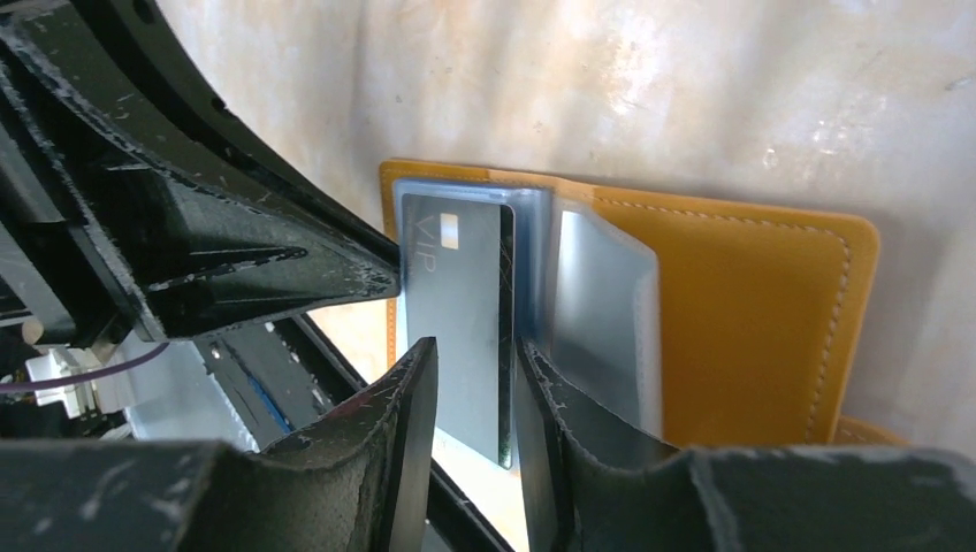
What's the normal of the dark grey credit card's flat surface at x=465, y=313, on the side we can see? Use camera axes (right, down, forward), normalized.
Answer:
[-0.68, 0.22, -0.70]
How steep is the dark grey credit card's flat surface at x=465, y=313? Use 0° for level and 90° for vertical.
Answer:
2 degrees
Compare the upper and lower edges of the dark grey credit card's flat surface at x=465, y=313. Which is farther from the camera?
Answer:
Lower
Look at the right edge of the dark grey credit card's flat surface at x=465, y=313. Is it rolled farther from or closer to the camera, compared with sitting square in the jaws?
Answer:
Closer
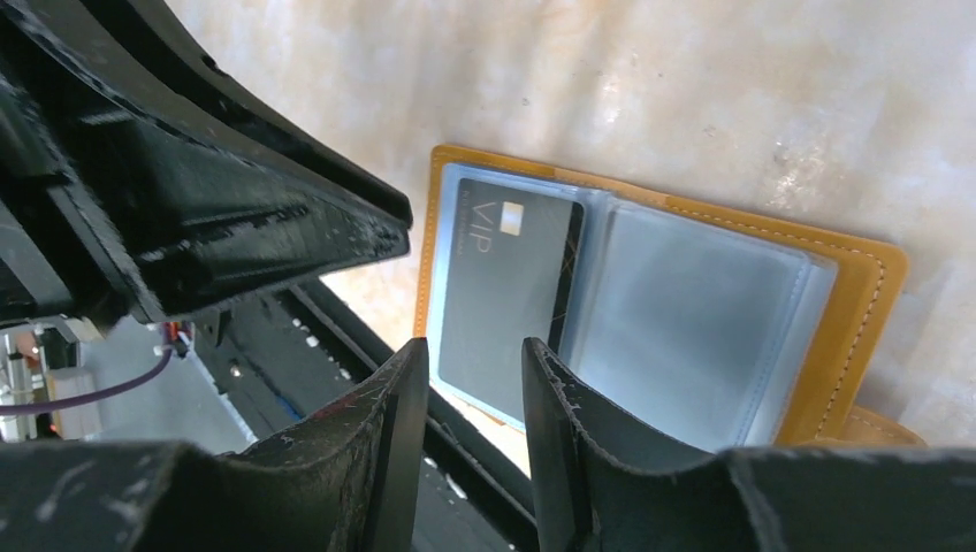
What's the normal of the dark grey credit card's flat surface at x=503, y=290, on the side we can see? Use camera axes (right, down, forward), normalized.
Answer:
[-0.62, 0.14, -0.77]
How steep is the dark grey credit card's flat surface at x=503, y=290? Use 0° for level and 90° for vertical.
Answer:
1 degree
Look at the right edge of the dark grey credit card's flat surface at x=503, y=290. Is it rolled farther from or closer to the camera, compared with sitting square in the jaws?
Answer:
Closer
